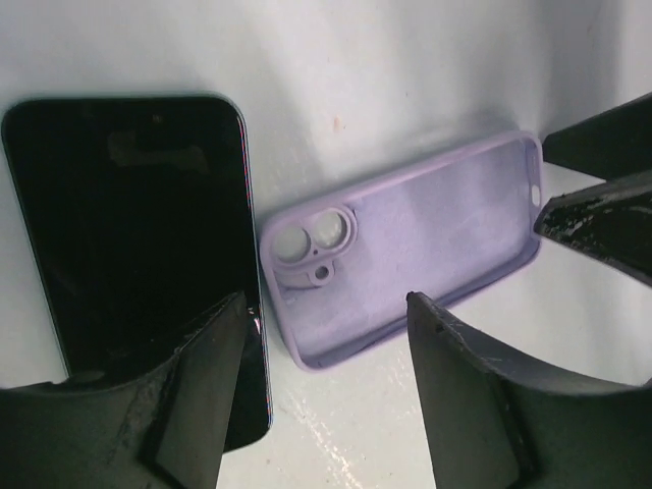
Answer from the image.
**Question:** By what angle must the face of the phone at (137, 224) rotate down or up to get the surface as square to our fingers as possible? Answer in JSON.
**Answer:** {"turn": "down", "degrees": 34}

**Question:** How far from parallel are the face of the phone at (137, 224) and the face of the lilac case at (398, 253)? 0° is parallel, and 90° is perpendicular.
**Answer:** 1°

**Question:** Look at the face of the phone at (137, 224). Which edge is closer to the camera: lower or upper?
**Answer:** The upper edge

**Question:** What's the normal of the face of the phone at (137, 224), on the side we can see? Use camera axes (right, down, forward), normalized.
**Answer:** [0.42, 0.25, -0.88]

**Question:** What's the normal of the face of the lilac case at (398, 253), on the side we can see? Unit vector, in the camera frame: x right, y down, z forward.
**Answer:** [0.41, 0.25, -0.88]

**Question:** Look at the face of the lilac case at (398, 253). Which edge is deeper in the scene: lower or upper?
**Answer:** The lower edge

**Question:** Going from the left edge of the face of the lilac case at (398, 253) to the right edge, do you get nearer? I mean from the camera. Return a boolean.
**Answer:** False

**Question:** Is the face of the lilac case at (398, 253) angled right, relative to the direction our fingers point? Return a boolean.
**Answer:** True

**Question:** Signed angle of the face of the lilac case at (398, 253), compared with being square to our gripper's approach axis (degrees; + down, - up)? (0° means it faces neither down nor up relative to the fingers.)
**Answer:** -34

